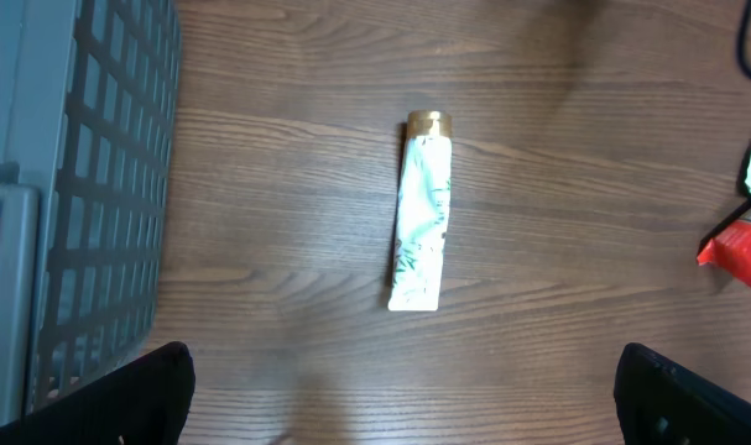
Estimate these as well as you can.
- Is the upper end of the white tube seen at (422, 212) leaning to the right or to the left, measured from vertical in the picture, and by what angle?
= Right by 4 deg.
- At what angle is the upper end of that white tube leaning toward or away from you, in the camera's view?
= Away by 5 deg.
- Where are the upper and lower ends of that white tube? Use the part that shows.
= (429, 111) and (415, 313)
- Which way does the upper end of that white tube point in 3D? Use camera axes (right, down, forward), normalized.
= (0.08, -1.00, 0.06)
